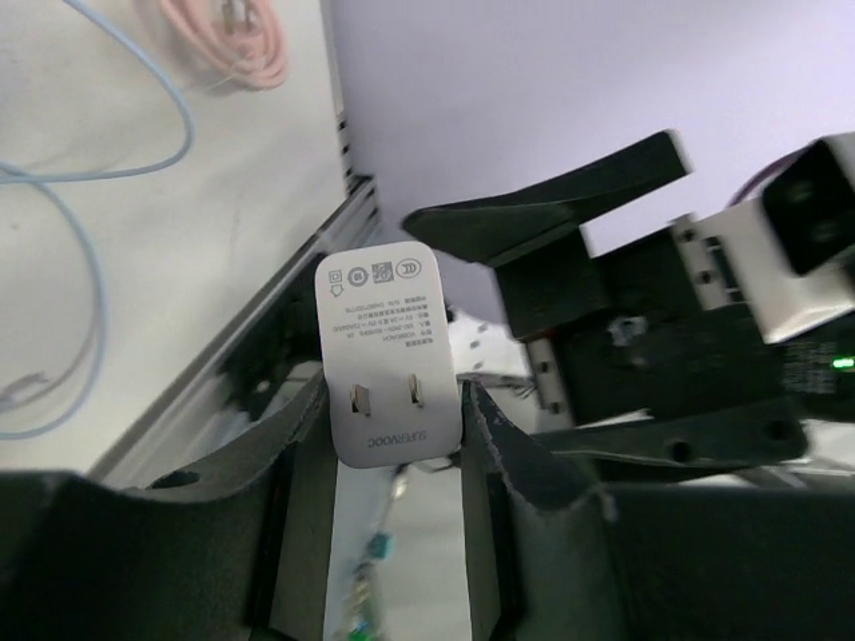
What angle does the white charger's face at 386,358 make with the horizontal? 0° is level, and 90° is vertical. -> 78 degrees.
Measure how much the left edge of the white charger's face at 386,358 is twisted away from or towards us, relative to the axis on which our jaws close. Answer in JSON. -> {"direction": "towards", "degrees": 1}
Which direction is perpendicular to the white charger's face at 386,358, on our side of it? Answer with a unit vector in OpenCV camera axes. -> [0.01, -0.19, -0.98]
